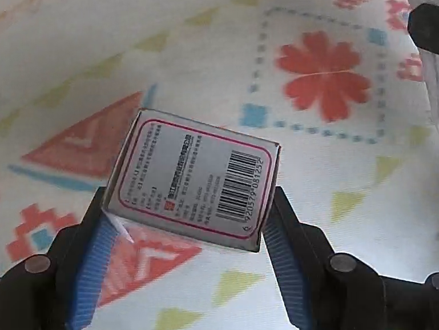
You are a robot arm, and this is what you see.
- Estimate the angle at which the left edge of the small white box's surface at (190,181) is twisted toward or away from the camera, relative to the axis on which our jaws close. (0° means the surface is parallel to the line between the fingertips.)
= 3 degrees toward the camera
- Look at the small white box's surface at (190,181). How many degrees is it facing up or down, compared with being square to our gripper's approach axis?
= 39 degrees up
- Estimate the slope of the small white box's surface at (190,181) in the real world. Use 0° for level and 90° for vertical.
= 3 degrees
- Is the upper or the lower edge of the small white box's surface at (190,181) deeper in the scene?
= The upper edge
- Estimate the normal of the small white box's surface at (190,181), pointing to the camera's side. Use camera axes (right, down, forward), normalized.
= [0.14, -0.24, -0.96]
